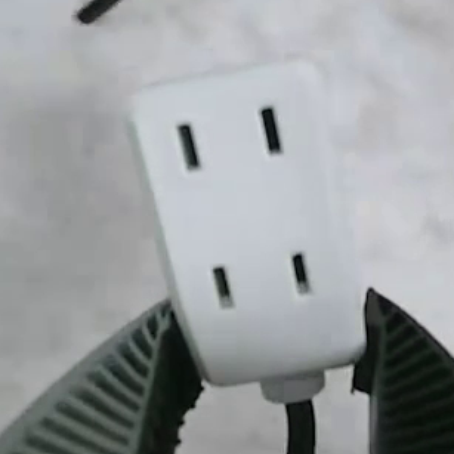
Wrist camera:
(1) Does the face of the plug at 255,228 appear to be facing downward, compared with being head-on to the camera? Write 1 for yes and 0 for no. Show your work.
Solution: Normal (right, down, forward): [-0.01, 0.33, -0.94]
Result: 1
